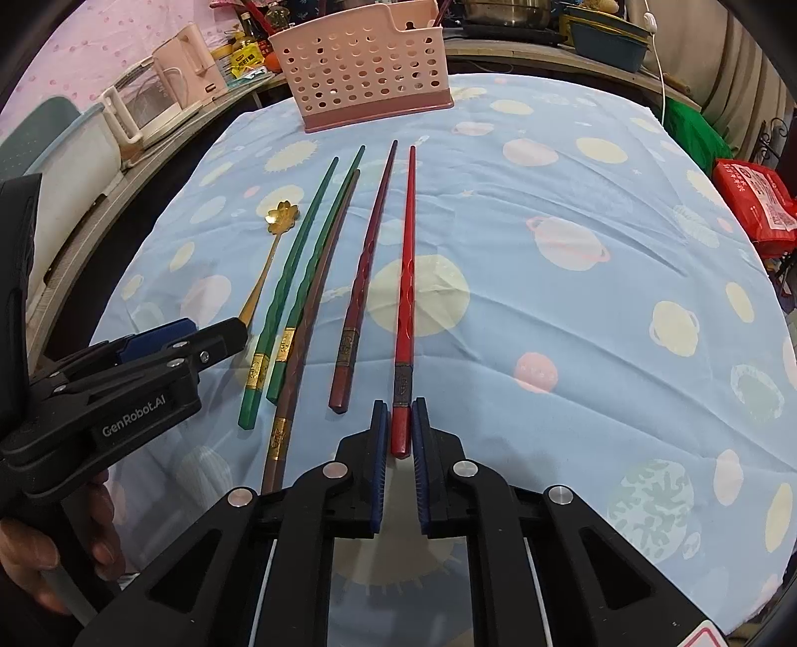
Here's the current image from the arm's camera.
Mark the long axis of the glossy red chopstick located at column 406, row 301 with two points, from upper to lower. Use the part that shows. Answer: column 412, row 146 and column 399, row 458
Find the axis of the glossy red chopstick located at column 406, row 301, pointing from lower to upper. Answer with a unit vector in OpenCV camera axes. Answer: [0.05, -0.86, 0.51]
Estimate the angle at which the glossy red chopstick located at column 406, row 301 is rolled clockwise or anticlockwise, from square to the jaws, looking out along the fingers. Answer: clockwise by 4 deg
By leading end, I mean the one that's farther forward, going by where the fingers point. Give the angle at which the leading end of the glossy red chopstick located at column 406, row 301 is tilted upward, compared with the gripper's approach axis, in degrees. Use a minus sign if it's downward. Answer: 46
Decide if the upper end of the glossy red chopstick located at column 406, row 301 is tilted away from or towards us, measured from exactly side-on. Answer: away from us
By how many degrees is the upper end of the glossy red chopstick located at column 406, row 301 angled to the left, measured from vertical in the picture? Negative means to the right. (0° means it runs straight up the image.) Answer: -2
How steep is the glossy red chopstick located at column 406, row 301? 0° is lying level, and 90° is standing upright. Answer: 0 deg
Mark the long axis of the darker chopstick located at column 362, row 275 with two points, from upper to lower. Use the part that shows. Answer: column 395, row 140 and column 337, row 413
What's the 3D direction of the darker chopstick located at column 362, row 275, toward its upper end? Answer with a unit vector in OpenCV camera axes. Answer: [0.10, -0.86, 0.51]
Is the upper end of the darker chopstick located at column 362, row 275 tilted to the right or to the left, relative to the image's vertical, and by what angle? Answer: to the right by 12 deg
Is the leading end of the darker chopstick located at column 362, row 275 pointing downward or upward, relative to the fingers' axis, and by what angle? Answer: upward by 46 deg
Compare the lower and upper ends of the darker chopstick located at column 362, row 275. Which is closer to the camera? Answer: the lower end
